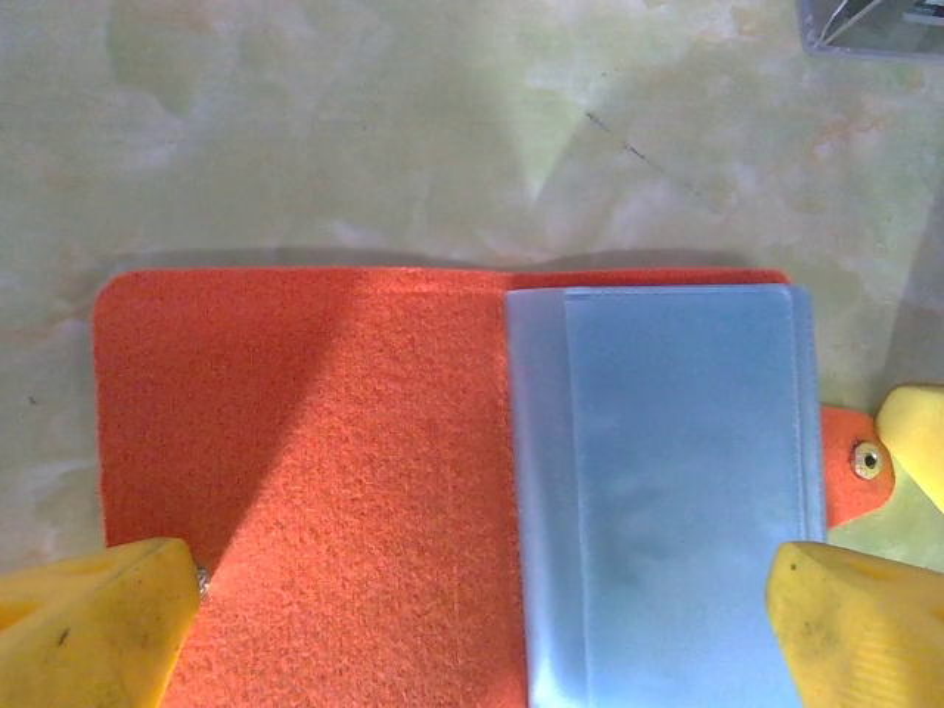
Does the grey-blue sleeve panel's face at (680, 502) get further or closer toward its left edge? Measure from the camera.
Closer
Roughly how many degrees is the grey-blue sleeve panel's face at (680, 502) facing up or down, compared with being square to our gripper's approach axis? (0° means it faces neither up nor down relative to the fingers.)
32° up
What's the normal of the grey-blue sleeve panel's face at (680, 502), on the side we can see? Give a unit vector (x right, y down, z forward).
(0.22, -0.05, -0.97)
